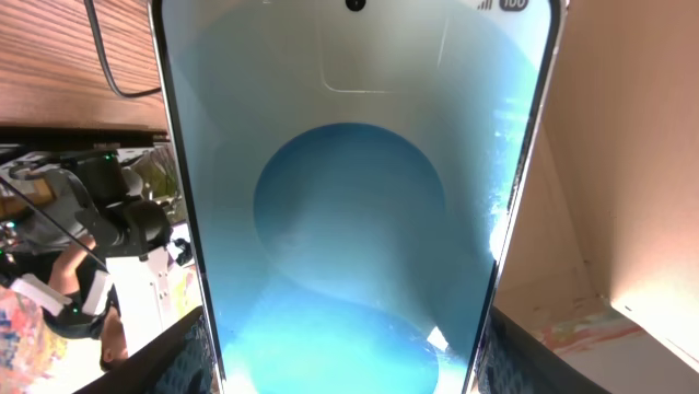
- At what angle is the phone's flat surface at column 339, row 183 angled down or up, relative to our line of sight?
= Down by 22°.
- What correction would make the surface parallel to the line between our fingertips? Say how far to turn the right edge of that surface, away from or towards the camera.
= 0°.
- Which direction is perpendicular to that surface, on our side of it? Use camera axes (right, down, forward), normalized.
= [0.01, 0.41, -0.91]
